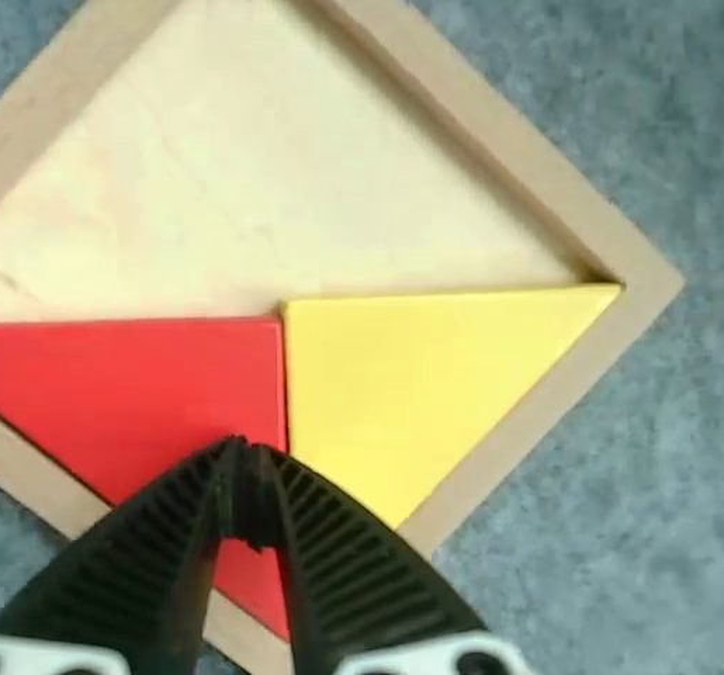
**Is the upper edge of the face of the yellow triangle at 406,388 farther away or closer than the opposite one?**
closer

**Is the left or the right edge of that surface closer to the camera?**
left

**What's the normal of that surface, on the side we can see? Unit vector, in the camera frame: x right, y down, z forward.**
(0.22, 0.13, -0.97)

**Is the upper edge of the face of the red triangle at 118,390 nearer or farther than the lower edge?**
nearer

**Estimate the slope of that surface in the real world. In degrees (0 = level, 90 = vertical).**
1°

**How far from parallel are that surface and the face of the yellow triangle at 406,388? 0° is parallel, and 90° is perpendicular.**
2°

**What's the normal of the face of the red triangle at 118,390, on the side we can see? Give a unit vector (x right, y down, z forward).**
(0.22, 0.16, -0.96)

